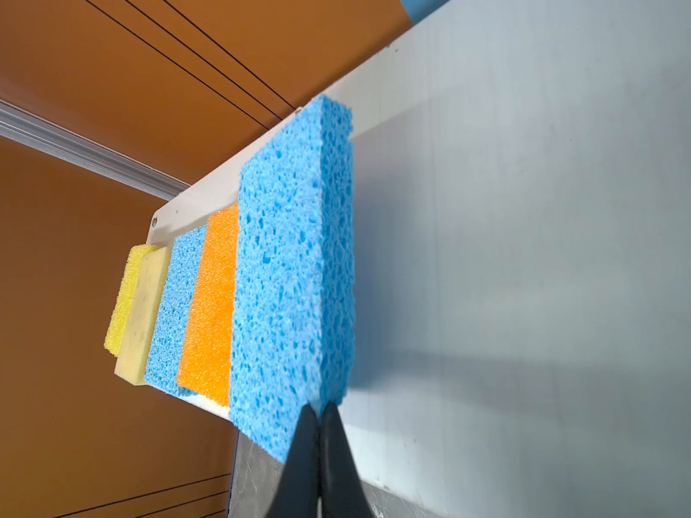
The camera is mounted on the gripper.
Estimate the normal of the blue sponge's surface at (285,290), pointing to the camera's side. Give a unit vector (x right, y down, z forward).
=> (-0.68, -0.10, -0.72)
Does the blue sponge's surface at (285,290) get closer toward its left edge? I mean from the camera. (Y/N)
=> N
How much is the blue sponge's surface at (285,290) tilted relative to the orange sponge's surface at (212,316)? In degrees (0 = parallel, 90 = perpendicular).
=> 9°
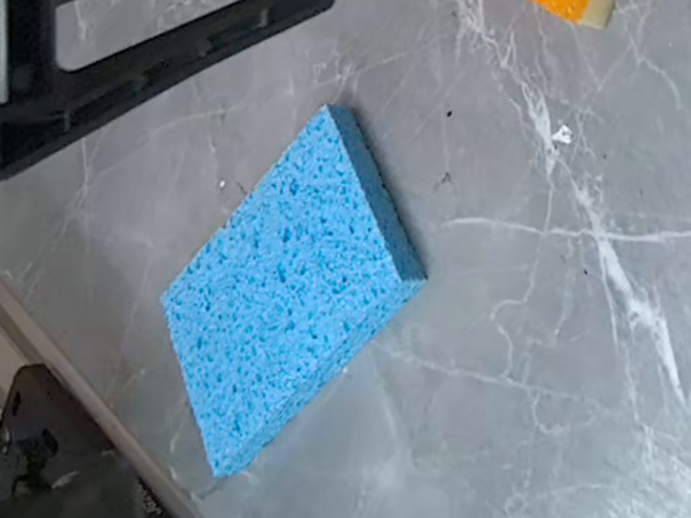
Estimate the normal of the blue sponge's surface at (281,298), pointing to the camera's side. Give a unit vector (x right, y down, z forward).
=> (-0.72, 0.02, -0.69)
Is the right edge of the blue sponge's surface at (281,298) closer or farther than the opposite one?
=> Closer
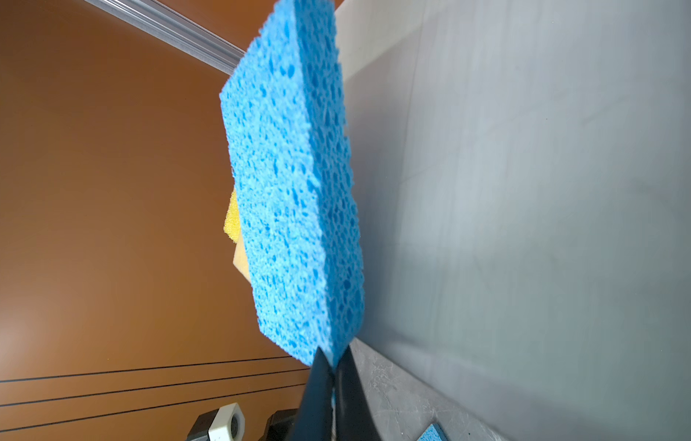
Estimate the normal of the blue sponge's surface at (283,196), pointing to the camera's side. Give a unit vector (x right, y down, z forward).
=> (-0.68, 0.20, -0.71)
